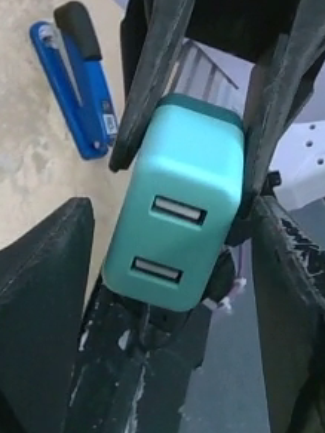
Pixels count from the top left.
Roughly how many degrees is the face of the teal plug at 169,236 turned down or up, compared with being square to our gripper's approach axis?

Up by 26 degrees

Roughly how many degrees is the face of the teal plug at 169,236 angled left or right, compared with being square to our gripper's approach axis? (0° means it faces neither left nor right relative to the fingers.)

Left by 6 degrees

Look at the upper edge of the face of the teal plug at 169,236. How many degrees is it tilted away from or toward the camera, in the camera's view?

Toward the camera by 34 degrees

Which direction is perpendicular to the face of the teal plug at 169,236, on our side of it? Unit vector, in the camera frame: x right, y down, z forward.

x=-0.14, y=0.52, z=-0.84

